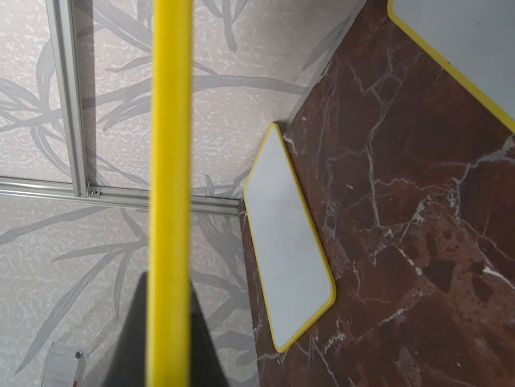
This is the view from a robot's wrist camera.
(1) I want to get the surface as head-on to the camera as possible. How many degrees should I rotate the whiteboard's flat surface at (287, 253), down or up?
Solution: Turn it down by 1°.
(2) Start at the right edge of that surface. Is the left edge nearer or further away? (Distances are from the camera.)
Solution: Further away.
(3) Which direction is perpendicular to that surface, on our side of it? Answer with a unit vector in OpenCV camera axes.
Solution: [-0.93, -0.05, -0.36]
